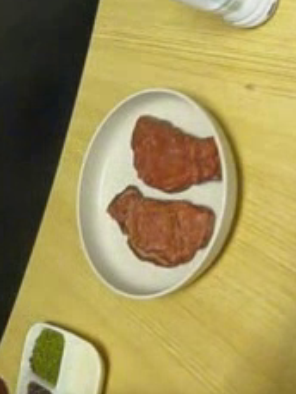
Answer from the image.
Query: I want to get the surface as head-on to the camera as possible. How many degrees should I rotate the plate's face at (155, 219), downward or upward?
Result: Turn it down by 4 deg
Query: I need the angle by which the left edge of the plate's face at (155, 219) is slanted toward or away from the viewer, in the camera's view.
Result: Away by 49 deg
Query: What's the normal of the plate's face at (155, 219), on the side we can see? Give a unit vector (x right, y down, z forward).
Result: x=-0.77, y=-0.07, z=-0.64
